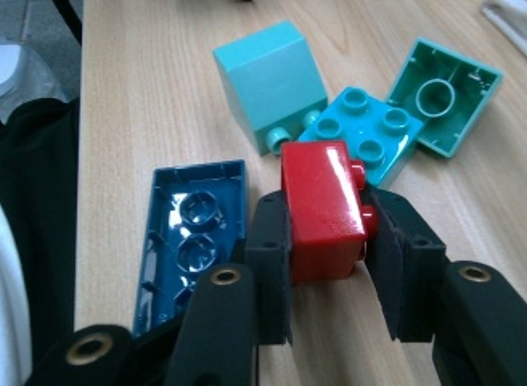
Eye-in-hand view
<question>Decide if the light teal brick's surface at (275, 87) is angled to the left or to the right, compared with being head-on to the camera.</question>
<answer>To the right.</answer>
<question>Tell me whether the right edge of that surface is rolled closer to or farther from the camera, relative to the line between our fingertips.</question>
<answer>Farther from the camera.</answer>
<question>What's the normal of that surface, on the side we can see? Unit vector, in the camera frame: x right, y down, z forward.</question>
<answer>(0.21, 0.19, -0.96)</answer>
